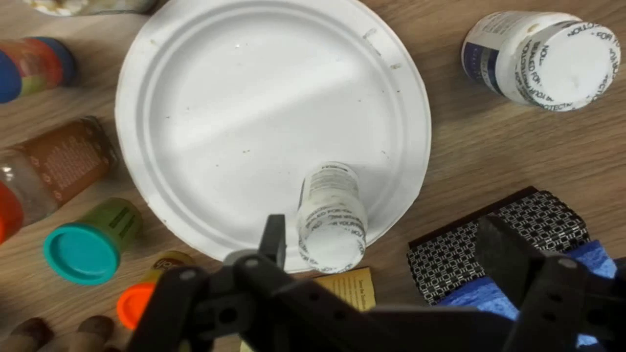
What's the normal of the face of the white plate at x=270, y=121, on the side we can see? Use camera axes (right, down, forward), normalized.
(-0.02, 0.45, -0.89)

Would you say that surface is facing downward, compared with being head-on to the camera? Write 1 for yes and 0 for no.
1

